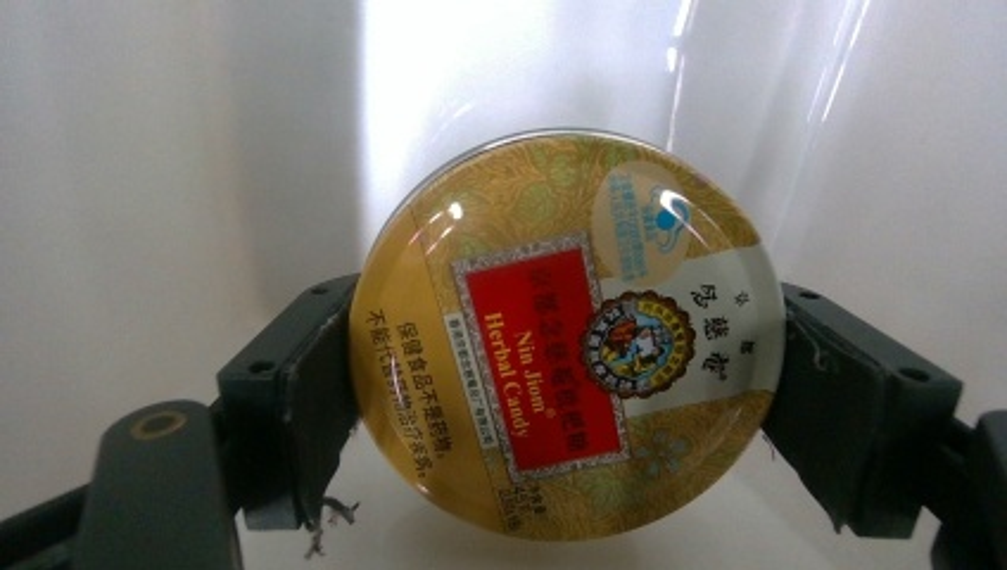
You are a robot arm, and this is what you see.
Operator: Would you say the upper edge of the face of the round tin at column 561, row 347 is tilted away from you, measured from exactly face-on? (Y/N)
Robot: N
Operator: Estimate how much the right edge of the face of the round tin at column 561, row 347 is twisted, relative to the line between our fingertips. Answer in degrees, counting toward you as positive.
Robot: 0
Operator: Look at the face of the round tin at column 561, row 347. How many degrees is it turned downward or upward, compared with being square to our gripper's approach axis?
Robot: 4 degrees upward.
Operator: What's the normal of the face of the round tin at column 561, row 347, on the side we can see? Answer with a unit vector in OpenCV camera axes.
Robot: (0.02, 0.25, -0.97)
